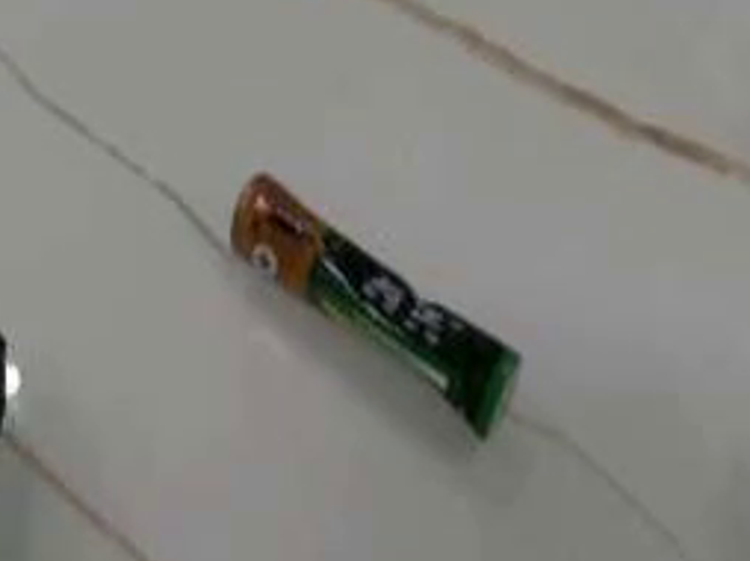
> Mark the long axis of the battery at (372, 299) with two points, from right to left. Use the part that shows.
(511, 392) and (233, 206)
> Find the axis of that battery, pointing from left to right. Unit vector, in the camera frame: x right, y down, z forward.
(0.84, 0.42, -0.34)
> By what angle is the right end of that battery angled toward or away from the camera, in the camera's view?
20 degrees toward the camera
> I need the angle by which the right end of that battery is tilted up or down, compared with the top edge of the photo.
34 degrees down
